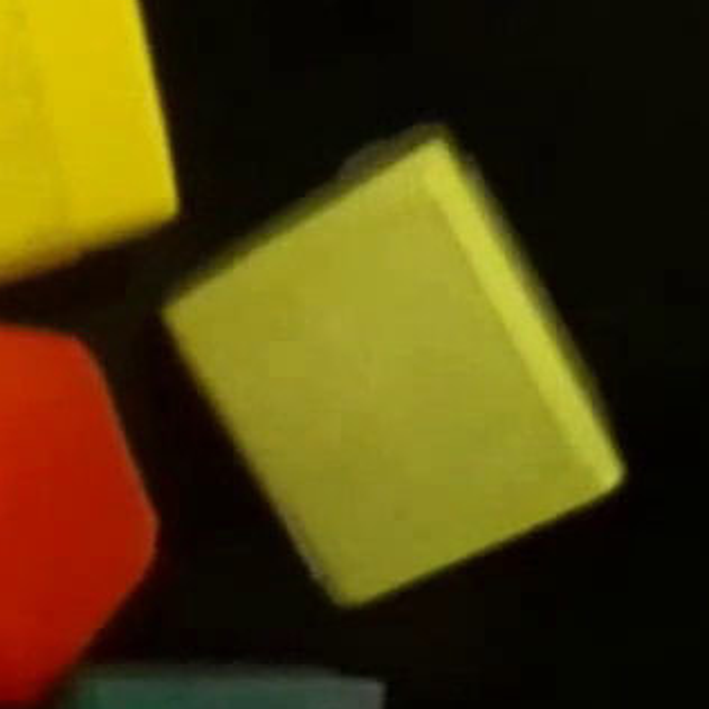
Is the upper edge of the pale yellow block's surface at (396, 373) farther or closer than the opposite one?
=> Closer
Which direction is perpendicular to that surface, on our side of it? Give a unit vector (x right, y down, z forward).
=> (-0.12, 0.24, -0.96)
